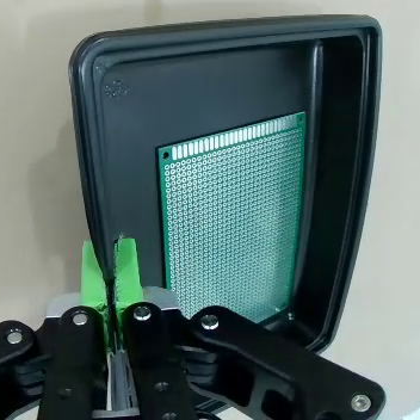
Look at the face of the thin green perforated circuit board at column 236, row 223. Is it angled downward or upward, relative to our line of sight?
Down

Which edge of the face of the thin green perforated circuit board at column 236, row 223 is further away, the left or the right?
Right

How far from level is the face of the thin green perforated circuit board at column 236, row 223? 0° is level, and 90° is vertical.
7 degrees

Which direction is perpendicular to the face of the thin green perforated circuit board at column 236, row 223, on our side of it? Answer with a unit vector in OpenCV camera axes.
(0.51, 0.40, -0.76)

